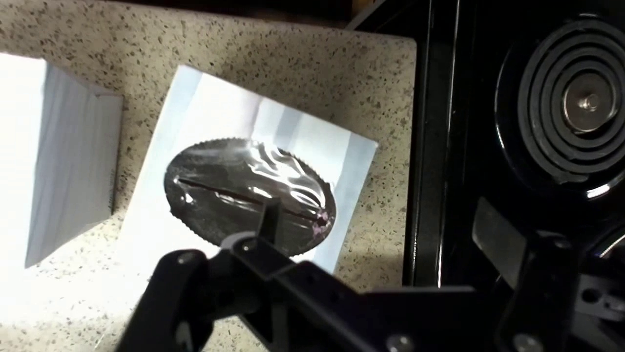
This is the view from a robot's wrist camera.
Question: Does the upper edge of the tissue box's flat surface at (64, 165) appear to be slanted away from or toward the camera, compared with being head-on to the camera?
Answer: toward

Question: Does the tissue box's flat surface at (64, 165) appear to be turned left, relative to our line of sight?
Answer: nope

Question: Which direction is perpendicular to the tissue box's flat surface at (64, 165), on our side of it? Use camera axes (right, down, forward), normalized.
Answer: [0.97, 0.14, 0.22]

